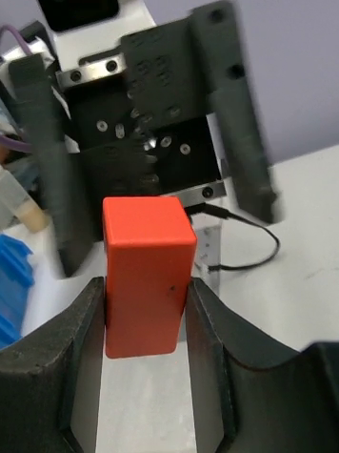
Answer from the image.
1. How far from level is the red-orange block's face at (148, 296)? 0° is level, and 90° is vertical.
89°
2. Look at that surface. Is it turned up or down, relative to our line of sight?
down
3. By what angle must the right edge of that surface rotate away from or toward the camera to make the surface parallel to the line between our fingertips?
turn it toward the camera by 10°
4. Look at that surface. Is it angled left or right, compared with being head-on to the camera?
right
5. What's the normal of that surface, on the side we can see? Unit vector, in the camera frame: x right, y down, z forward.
(0.21, 0.52, -0.83)
